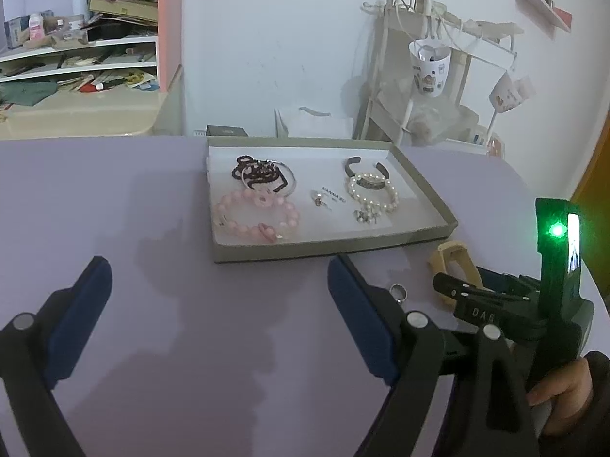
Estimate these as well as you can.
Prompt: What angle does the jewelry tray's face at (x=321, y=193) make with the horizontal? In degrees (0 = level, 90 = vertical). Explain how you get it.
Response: Normal (right, down, forward): x=0.23, y=-0.67, z=-0.70
Up: x=0.23, y=-0.69, z=-0.69
Result: 1 degree.

